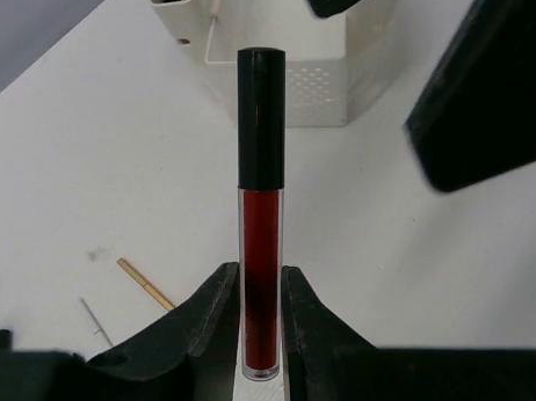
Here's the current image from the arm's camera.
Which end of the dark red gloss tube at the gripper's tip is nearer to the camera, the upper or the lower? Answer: Upper
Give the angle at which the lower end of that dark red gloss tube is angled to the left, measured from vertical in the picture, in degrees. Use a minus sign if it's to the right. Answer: 0
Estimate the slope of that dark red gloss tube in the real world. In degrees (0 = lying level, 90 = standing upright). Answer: 38 degrees
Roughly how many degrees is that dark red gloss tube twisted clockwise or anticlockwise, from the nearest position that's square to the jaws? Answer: Clockwise by 1 degree
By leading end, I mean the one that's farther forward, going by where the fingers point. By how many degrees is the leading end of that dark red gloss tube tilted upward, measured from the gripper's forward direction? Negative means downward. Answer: 56
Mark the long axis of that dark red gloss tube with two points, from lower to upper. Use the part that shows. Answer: (x=260, y=379) and (x=262, y=48)
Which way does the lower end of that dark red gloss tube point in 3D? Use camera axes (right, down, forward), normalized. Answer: (-0.01, 0.97, 0.24)
